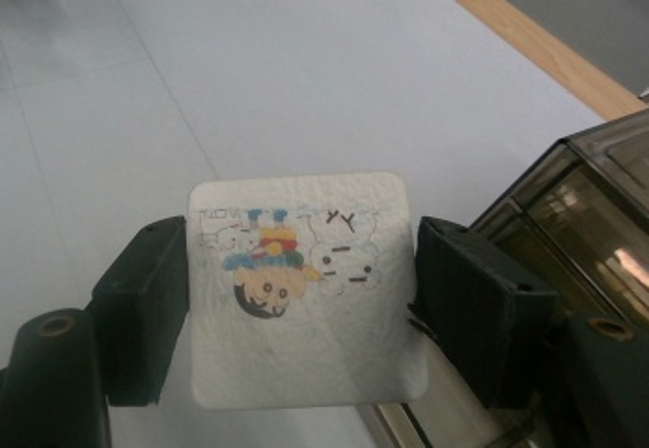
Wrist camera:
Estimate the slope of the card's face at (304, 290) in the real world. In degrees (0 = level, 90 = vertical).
25 degrees

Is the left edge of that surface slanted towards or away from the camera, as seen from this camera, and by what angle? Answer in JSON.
{"direction": "towards", "degrees": 3}

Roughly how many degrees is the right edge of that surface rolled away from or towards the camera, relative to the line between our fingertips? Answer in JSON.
{"direction": "towards", "degrees": 3}

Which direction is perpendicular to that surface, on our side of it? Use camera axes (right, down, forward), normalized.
x=0.09, y=-0.16, z=-0.98

